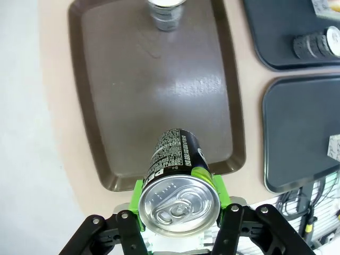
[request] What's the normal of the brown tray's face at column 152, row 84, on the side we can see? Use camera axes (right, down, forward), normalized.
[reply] x=0.00, y=0.23, z=-0.97
